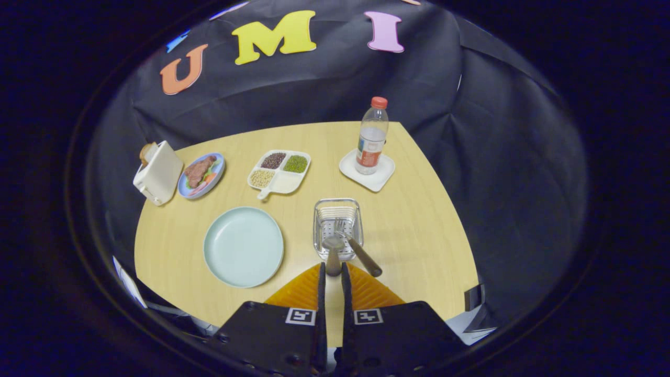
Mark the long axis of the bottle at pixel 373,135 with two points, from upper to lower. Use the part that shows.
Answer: 381,97 and 363,174
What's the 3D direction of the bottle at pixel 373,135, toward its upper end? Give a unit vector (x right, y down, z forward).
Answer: (0.05, -0.69, -0.72)
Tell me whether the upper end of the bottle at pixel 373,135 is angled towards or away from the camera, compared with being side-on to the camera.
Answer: Towards
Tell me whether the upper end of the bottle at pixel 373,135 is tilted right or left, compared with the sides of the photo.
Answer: Right
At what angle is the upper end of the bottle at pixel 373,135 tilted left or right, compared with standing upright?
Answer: 3° right
